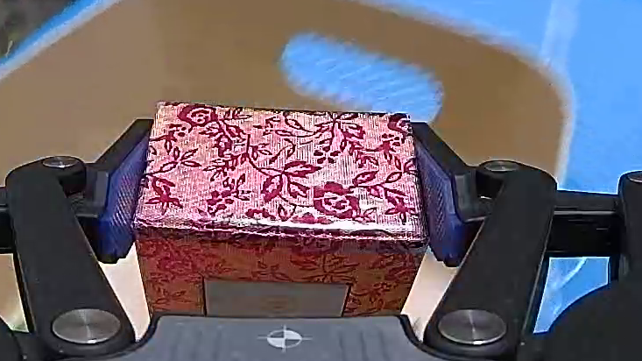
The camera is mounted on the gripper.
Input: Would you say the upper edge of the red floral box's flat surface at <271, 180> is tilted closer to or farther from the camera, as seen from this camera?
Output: Farther.
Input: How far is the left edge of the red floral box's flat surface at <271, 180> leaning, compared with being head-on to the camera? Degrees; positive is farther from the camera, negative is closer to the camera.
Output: -4
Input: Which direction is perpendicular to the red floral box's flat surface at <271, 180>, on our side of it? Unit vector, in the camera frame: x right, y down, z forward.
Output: x=0.10, y=-0.65, z=-0.76
